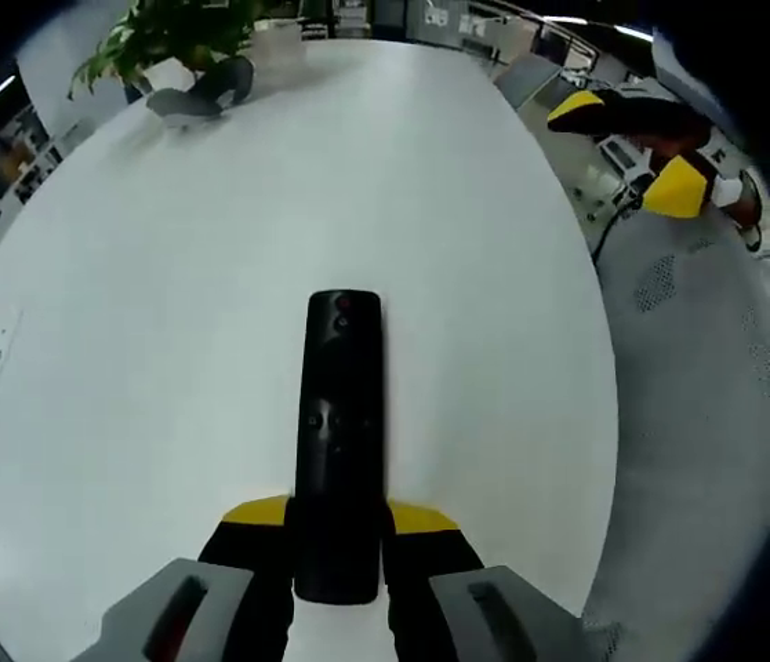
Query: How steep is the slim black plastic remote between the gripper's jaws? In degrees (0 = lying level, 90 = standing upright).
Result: 1 degree
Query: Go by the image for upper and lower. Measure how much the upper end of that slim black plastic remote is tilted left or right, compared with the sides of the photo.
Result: 2 degrees right
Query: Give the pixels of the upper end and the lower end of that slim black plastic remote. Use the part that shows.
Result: x=345, y=290 and x=333, y=603
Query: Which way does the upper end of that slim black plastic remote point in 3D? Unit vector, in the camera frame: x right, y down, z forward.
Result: (-0.03, -0.89, 0.45)
